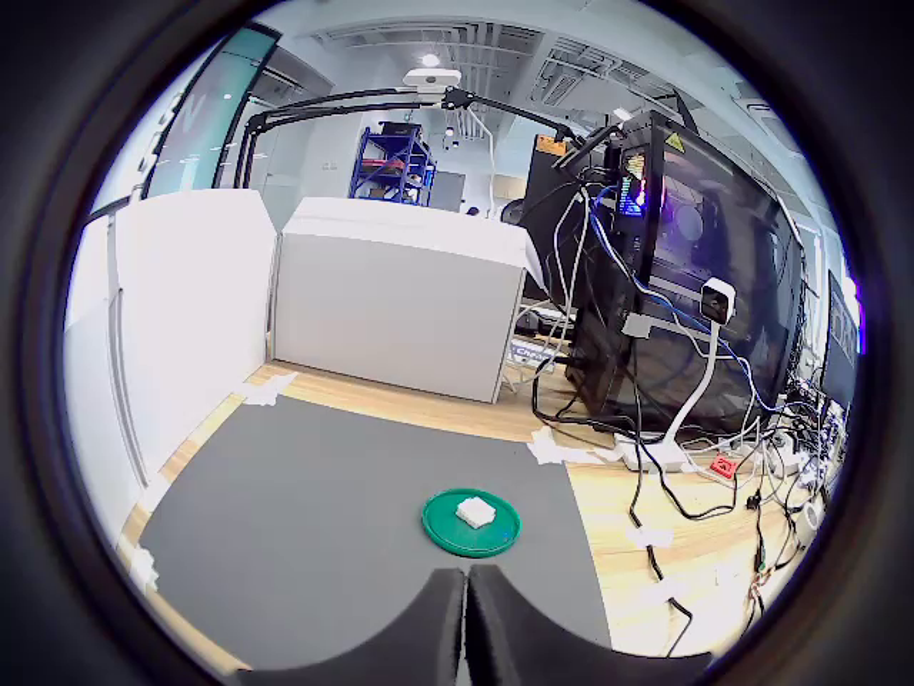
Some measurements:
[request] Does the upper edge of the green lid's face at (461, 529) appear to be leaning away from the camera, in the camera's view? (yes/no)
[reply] yes
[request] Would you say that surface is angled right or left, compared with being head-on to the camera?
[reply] right
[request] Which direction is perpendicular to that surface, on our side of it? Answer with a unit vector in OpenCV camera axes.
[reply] (0.17, -0.93, -0.32)
